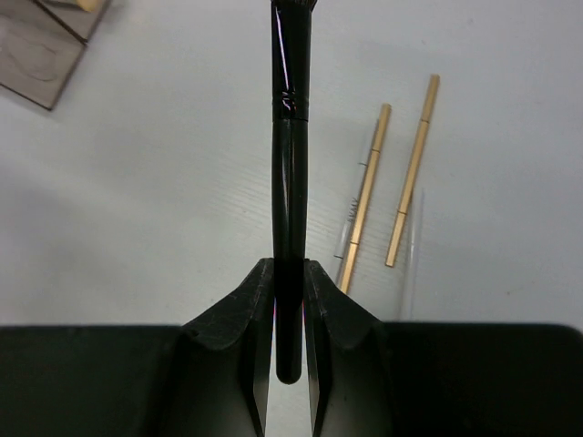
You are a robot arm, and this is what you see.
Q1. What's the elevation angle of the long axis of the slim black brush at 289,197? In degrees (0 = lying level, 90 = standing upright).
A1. 13°

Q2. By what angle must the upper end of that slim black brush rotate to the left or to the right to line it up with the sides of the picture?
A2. 0°

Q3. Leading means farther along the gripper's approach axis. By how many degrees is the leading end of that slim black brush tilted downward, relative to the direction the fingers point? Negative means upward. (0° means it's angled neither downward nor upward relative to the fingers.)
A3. -44

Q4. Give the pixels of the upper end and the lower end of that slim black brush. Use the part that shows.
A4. 290,0 and 288,383

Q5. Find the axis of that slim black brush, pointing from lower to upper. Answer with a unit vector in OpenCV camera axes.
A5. [0.00, -1.00, -0.05]

